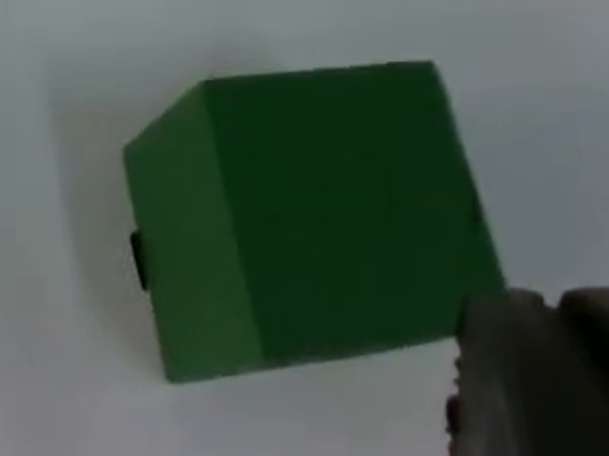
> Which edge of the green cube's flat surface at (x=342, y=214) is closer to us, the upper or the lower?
lower
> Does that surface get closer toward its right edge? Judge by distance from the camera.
no
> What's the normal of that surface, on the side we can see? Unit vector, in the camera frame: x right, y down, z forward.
[0.38, -0.26, -0.89]
